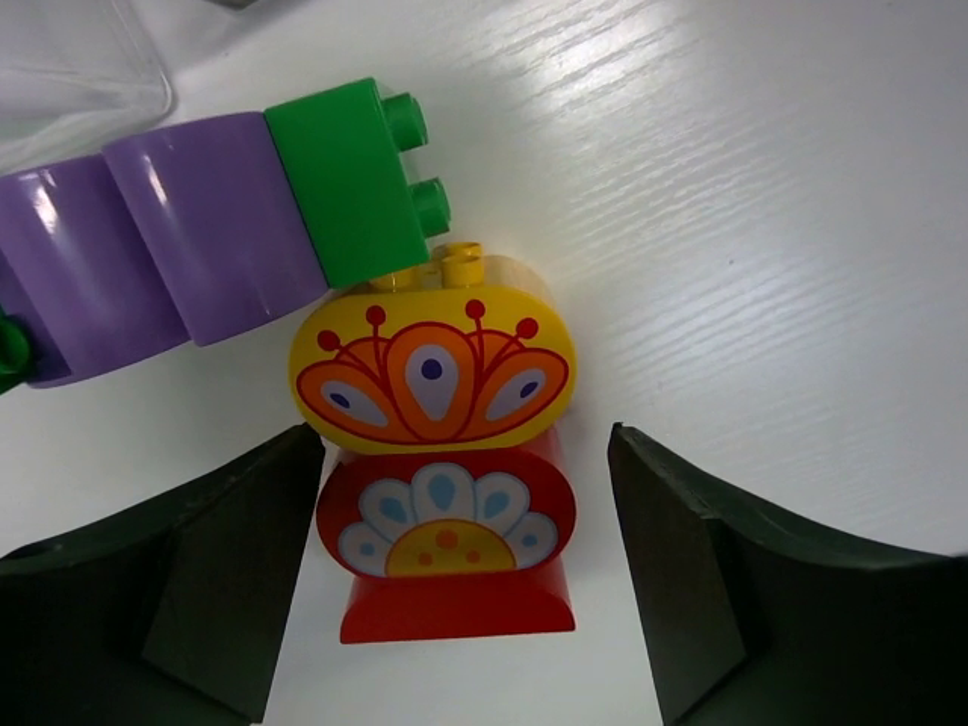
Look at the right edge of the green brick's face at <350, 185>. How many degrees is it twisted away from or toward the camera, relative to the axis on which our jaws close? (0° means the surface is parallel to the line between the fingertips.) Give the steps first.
Normal (right, down, forward): x=0.09, y=0.33, z=-0.94
Line between the fingertips: x=1.00, y=-0.01, z=-0.01
Result: away by 5 degrees
